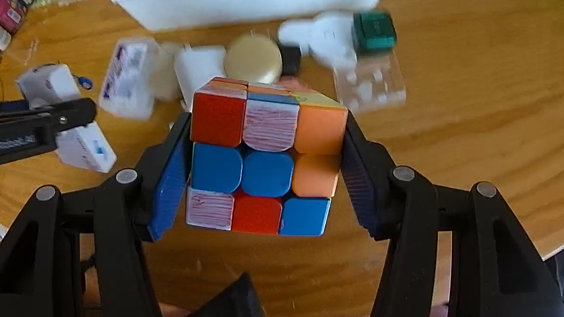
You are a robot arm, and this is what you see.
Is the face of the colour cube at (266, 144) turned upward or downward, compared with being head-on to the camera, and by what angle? Down by 20°.
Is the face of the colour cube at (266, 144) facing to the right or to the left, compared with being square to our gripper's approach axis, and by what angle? Right by 4°.
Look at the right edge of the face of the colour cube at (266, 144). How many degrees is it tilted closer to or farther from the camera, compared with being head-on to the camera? Farther by 4°.
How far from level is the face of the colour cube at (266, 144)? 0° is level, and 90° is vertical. 36°.
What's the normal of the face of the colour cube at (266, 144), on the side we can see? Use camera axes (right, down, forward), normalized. [0.12, 0.38, -0.92]
